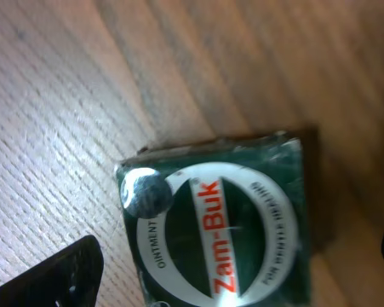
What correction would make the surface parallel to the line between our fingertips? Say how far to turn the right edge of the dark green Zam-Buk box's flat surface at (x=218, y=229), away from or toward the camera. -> turn it 1 degree toward the camera
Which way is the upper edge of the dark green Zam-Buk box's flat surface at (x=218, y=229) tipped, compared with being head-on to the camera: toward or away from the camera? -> toward
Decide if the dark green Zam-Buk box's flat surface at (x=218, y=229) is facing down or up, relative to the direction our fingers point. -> up
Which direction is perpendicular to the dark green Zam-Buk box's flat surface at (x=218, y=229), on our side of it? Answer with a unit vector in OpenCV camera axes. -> [-0.13, 0.16, -0.98]
